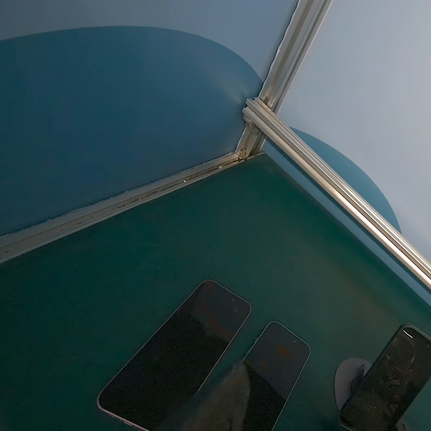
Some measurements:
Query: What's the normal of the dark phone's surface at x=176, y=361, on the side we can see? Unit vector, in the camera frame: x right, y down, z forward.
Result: (0.25, -0.59, -0.76)
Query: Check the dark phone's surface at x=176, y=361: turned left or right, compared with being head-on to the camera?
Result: Right
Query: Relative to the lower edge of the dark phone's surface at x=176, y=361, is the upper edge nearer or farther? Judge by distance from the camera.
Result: Farther
